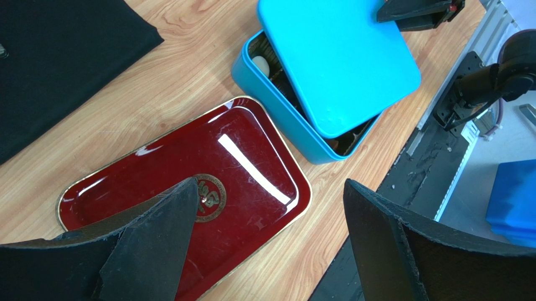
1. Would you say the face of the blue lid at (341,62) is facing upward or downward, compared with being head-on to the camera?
Up
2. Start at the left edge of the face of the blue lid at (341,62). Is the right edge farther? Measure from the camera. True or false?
True
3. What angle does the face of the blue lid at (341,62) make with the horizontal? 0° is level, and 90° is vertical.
2 deg
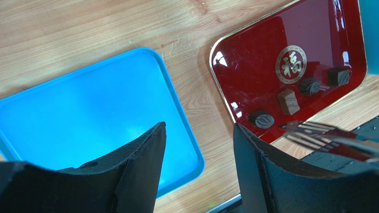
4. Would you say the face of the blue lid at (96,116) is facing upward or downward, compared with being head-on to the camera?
Down
